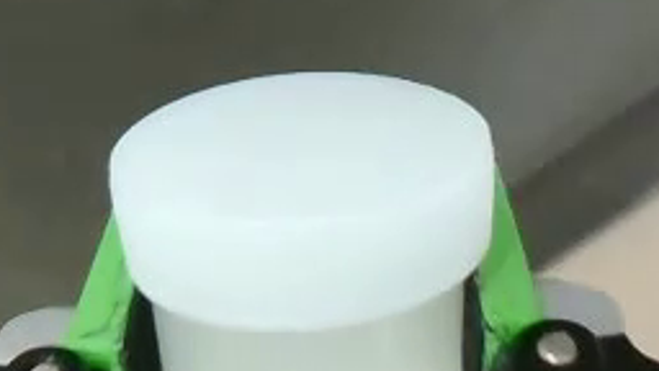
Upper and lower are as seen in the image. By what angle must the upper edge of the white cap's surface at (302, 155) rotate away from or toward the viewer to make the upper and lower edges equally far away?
turn it toward the viewer by 60°
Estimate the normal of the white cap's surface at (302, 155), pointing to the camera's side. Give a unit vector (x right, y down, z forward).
(-0.07, -0.85, -0.53)
